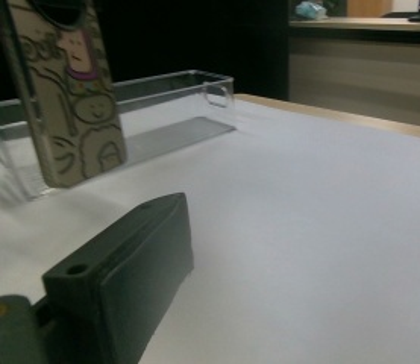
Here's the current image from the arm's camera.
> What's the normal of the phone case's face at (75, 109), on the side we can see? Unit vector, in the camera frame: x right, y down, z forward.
[0.91, 0.01, -0.41]
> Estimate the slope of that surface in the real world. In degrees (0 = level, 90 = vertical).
89 degrees
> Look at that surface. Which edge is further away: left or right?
Right
